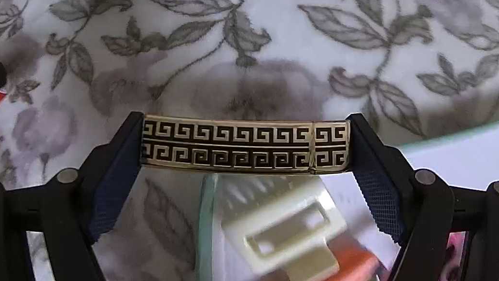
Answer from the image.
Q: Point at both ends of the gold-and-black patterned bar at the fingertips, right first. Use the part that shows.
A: (352,147) and (141,139)
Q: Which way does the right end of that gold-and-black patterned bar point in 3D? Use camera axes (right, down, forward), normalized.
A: (1.00, 0.04, -0.02)
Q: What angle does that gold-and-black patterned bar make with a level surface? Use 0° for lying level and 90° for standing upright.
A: 3 degrees
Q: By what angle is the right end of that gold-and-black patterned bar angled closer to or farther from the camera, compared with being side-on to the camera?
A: Closer by 2 degrees
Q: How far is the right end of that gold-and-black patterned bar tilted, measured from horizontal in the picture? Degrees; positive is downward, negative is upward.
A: 2
